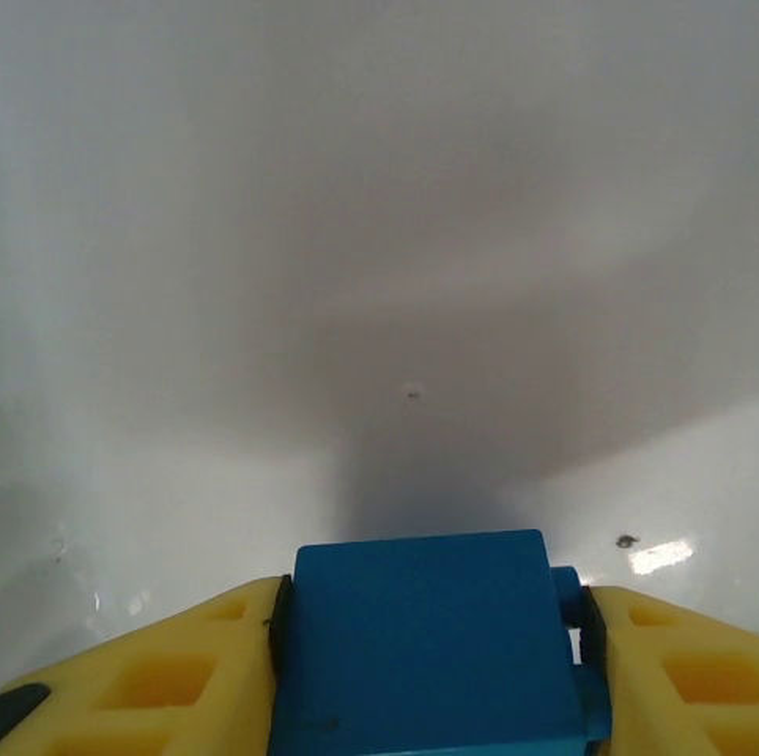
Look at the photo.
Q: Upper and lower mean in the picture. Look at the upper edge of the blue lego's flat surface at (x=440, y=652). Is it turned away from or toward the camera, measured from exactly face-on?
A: Away from the camera.
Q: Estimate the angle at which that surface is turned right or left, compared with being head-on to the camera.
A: Left by 3 degrees.
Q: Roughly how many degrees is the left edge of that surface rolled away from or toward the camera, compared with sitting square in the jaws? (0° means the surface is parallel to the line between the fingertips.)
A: Away from the camera by 3 degrees.
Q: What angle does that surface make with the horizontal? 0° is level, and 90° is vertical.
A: 63 degrees.
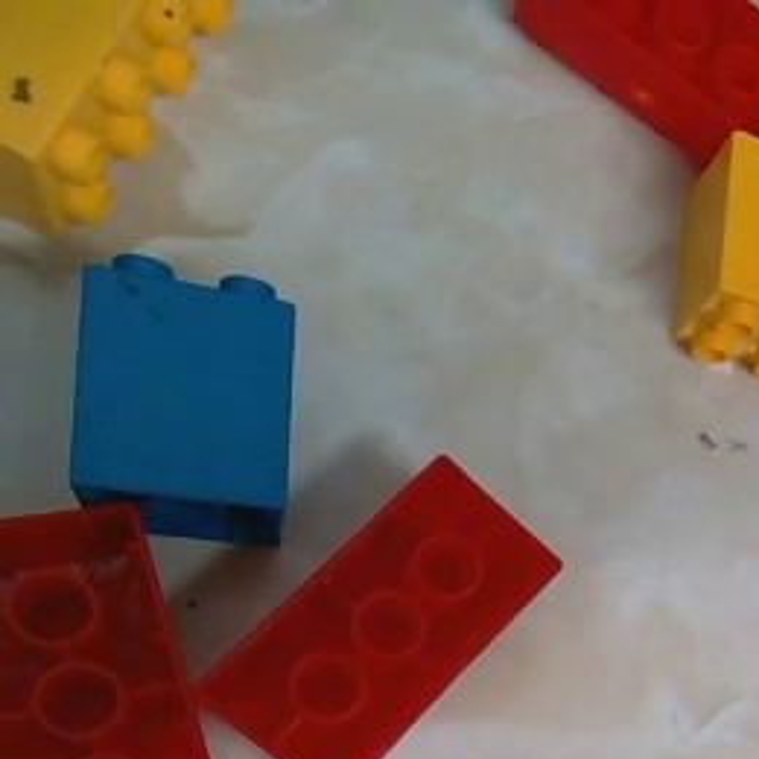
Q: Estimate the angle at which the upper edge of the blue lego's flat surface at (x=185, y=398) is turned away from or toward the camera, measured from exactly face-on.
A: Away from the camera by 18 degrees.
